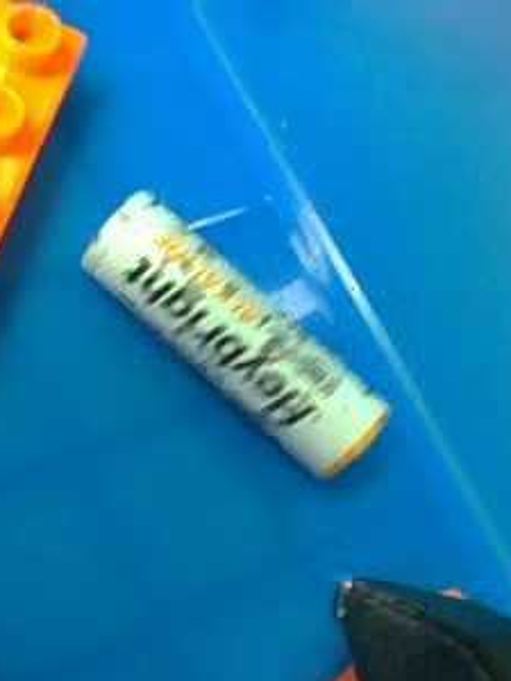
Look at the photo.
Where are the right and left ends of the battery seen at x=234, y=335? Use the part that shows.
x=362, y=455 and x=108, y=218
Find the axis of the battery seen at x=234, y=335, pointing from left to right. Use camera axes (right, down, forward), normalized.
[0.72, 0.69, 0.03]
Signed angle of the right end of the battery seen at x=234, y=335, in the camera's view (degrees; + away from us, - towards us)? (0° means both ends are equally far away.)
1
